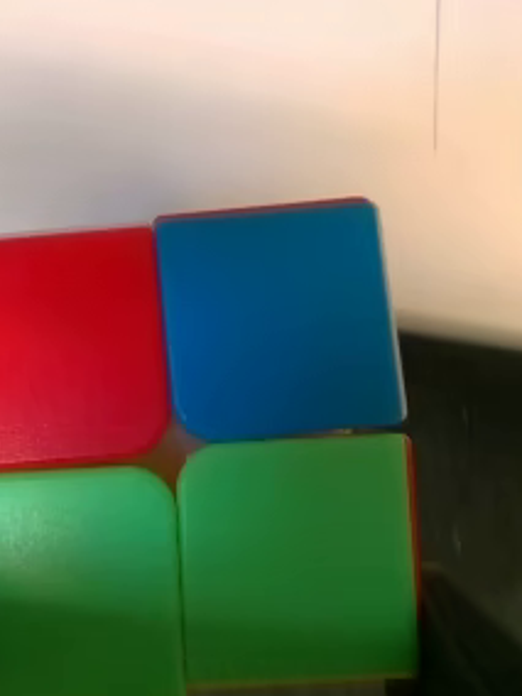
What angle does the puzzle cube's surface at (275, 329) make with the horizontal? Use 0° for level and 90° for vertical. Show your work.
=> Normal (right, down, forward): x=0.08, y=-0.14, z=-0.99
Up: x=0.30, y=-0.23, z=-0.92
Result: 14 degrees
